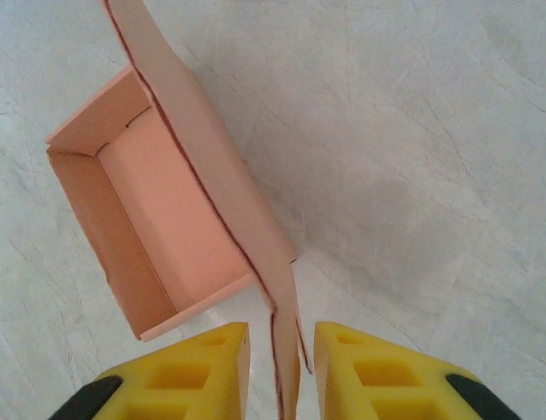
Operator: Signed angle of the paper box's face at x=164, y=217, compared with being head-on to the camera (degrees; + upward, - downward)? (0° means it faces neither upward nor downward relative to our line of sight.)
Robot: -3
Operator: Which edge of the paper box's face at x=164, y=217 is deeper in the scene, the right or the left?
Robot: Left.
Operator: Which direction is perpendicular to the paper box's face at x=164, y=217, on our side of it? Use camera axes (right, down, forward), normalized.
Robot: [-0.30, 0.03, -0.95]
